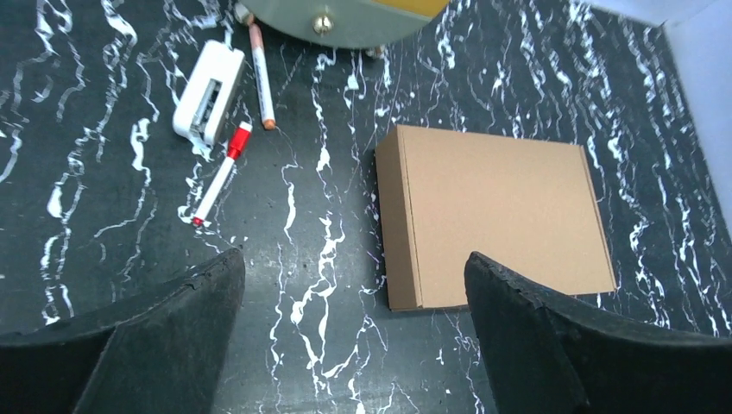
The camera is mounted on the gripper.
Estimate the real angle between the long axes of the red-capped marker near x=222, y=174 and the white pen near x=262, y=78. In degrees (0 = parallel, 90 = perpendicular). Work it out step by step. Ends: upper x=248, y=124; lower x=195, y=225
Axis, lower to upper (right, down, forward): x=0.33, y=-0.89, z=0.33
Other ends: upper x=254, y=23; lower x=269, y=129
Other axis, lower to upper: x=-0.19, y=-0.96, z=0.21
Result: 31°.
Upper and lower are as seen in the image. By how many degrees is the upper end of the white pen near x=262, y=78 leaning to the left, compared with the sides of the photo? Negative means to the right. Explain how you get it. Ends: upper x=254, y=23; lower x=269, y=129
Result: 8
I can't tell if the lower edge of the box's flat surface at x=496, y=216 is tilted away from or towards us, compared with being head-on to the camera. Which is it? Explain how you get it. Normal (right, down, forward): x=0.36, y=-0.27, z=-0.89
Result: Towards us.
